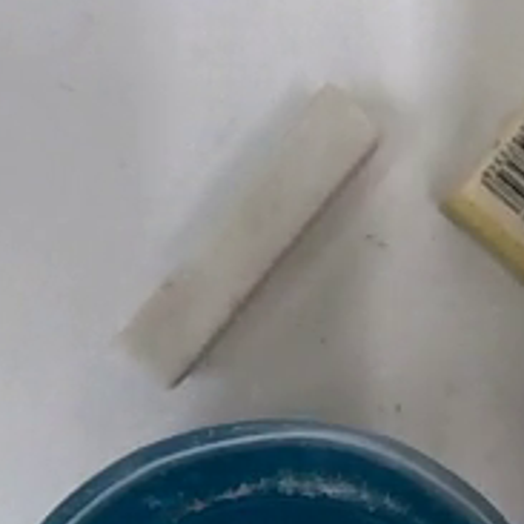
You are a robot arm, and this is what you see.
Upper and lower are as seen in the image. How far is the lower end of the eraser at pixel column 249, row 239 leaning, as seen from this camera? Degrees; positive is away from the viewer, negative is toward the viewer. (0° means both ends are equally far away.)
-3
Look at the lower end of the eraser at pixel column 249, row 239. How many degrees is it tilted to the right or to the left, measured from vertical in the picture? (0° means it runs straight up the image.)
39 degrees left
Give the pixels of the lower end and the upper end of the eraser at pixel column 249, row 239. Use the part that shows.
column 146, row 368 and column 356, row 105
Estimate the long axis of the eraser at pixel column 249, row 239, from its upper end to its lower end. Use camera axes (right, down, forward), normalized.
x=-0.63, y=0.77, z=-0.04
